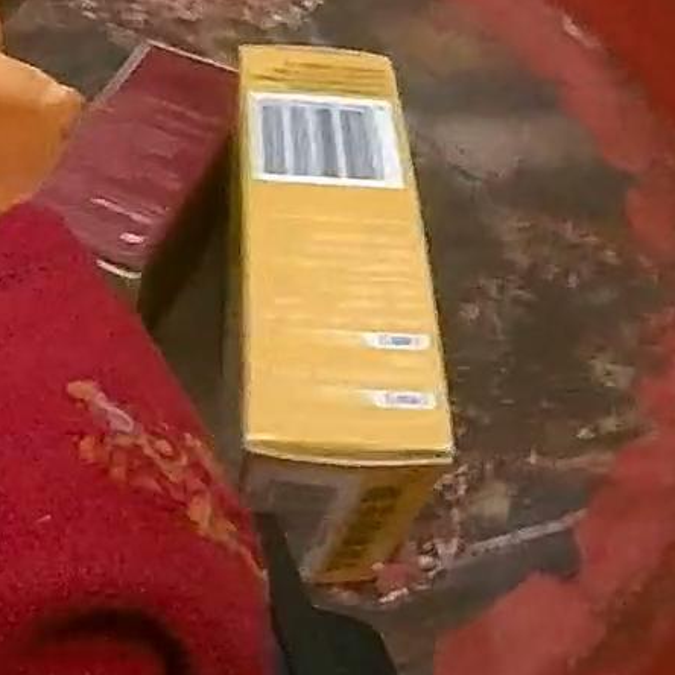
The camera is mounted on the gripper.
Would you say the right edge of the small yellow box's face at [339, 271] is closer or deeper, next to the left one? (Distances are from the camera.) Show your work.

Normal (right, down, forward): (0.16, -0.55, -0.82)
Result: Deeper

